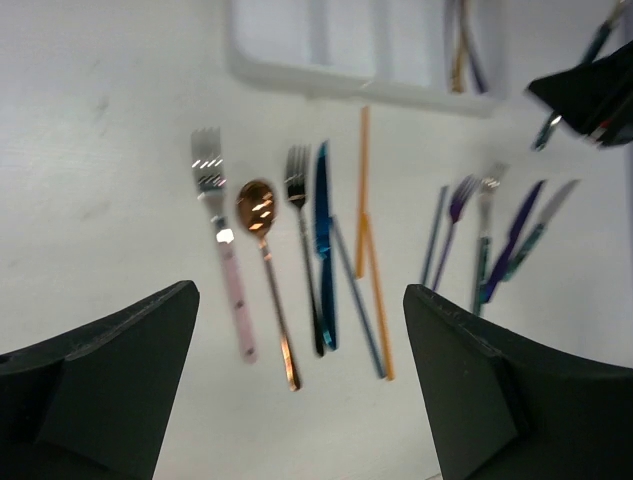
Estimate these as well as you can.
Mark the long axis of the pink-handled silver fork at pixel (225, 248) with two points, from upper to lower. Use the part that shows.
(200, 130) and (251, 363)

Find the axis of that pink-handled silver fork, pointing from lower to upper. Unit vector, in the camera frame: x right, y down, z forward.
x=-0.20, y=-0.98, z=-0.05

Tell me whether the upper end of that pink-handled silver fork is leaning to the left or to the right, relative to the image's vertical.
To the left

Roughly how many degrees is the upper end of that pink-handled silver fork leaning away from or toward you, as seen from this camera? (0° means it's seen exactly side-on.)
1 degree toward me

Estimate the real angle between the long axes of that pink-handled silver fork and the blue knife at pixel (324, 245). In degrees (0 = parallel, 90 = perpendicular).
10 degrees

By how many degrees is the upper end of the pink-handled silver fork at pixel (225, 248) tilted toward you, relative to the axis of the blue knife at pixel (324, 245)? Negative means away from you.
2

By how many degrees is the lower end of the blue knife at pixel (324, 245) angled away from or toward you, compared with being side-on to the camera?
0 degrees

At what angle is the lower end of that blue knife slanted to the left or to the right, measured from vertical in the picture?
3 degrees to the right

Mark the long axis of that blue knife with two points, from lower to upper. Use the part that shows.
(330, 349) and (319, 141)

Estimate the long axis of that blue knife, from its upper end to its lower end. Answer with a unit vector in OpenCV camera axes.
x=0.05, y=1.00, z=-0.02

